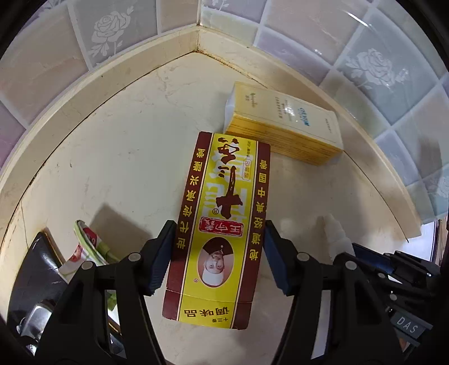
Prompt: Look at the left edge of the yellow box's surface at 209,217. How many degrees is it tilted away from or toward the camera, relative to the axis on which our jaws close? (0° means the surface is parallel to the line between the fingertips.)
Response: 3° toward the camera

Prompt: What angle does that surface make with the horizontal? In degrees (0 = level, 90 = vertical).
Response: 3°

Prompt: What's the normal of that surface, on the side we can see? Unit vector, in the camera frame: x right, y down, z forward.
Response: x=0.09, y=-0.30, z=-0.95

